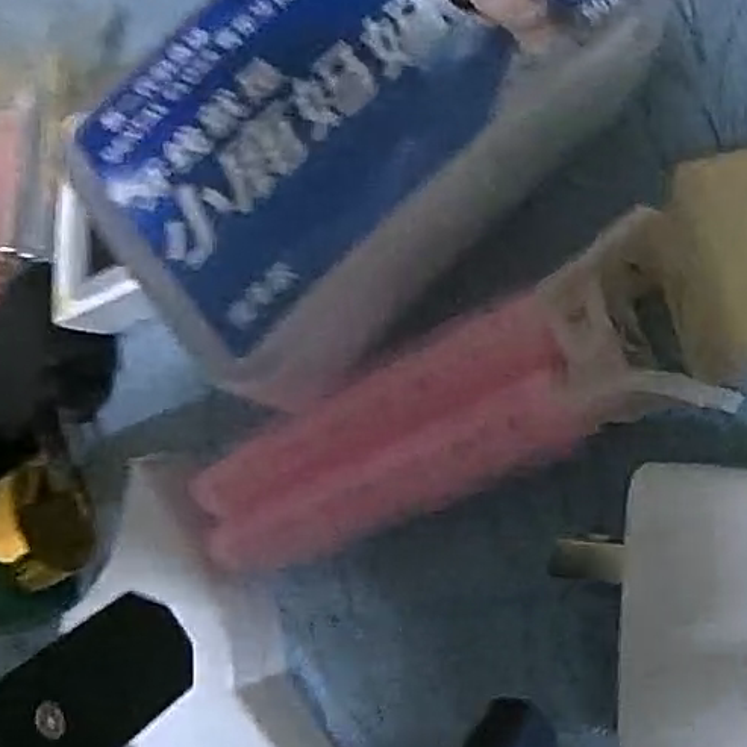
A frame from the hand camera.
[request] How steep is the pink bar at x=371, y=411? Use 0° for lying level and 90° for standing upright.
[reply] 0°
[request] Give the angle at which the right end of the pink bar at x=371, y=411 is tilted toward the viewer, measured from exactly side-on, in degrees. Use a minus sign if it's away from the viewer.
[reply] 34
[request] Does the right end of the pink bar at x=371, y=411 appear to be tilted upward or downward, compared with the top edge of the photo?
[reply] upward
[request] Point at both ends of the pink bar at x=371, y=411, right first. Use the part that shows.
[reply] x=551, y=321 and x=198, y=509
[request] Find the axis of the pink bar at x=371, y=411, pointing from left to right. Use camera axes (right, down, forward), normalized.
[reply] (0.76, -0.39, -0.52)
